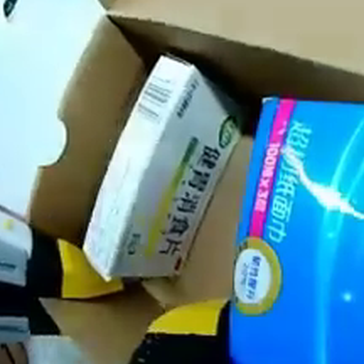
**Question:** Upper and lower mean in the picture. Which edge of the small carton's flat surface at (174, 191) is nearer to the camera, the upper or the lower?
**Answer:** the upper edge

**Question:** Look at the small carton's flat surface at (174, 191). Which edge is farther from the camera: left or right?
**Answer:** the right edge

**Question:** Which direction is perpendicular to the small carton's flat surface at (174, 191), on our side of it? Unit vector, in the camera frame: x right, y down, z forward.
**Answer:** (0.64, 0.41, -0.65)

